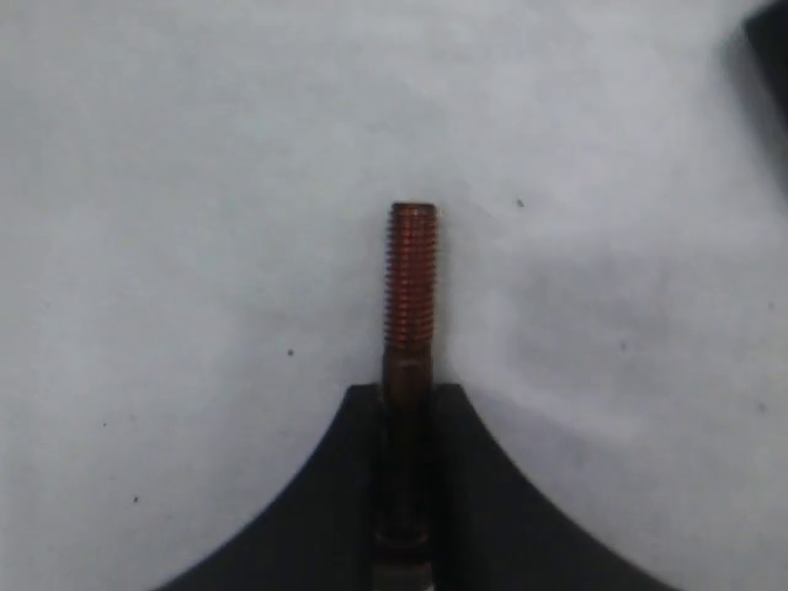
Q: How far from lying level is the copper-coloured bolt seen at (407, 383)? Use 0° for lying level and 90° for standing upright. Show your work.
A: Ends: upper (412, 203); lower (401, 587)
Axis, lower to upper (right, down, forward): (0.03, -1.00, 0.00)
Up: (-0.21, 0.25, -0.94)
Result: 15 deg
